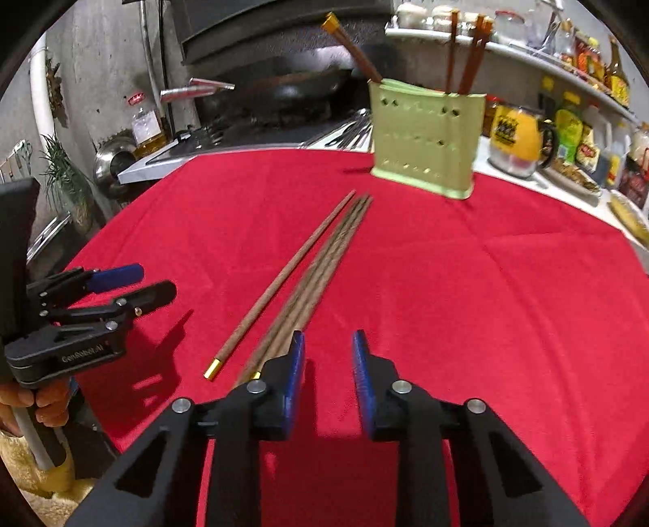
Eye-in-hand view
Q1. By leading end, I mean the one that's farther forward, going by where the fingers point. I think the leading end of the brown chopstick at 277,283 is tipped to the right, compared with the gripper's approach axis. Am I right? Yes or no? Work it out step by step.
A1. Ends: upper 354,190; lower 205,378
Axis, lower to upper (right, down, forward): (0.45, -0.65, 0.61)
Fingers: (0.01, -0.20, 0.98)
Result: Yes

